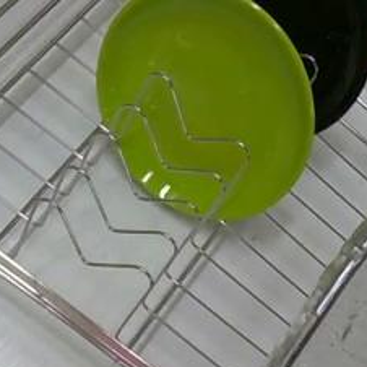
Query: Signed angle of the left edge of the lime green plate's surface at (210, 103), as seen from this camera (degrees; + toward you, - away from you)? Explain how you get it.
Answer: Normal (right, down, forward): (-0.38, 0.37, -0.84)
Result: -22
